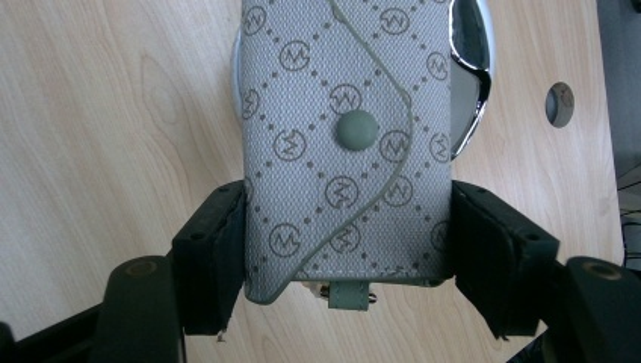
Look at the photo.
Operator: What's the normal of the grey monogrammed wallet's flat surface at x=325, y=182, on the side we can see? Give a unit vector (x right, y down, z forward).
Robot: [0.03, 0.03, -1.00]
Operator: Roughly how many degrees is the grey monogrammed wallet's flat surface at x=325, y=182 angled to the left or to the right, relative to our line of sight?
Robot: Right by 3°.
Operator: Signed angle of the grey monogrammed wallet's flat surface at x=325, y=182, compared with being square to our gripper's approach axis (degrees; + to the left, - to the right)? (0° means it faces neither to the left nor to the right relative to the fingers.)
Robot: -1
